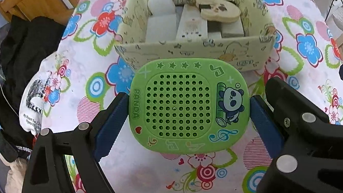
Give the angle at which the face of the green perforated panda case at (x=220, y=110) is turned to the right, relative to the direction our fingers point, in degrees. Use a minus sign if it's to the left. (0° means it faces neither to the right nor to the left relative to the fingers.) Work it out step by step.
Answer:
Normal (right, down, forward): (-0.11, -0.12, -0.99)
Fingers: (0.09, -0.53, 0.84)
Result: -2
